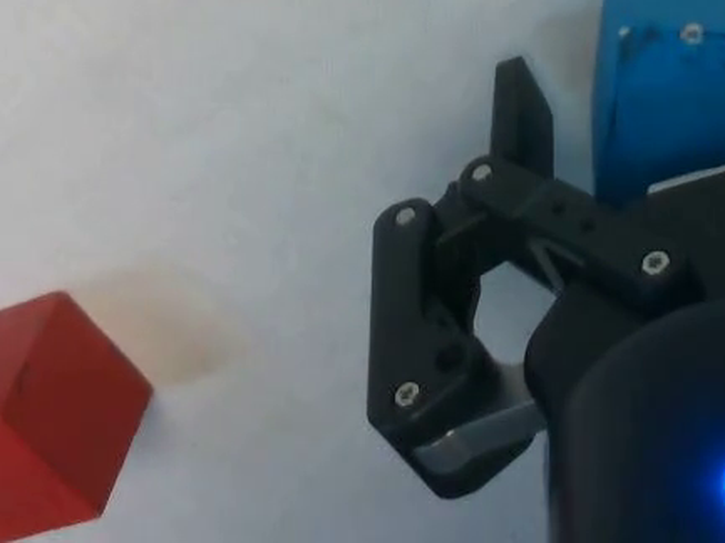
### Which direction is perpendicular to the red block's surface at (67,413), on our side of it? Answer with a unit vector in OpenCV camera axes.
x=0.86, y=-0.29, z=-0.42

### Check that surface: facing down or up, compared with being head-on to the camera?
Up

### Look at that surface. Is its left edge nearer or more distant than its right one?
Nearer

